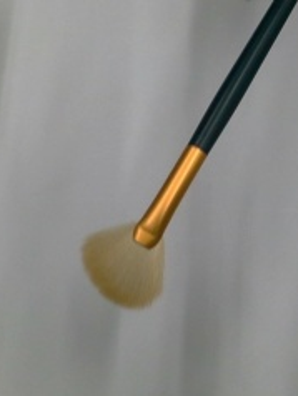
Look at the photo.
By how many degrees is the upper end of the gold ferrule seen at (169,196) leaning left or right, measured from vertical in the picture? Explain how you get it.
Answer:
Ends: upper (198,148); lower (140,244)
Result: right by 31 degrees
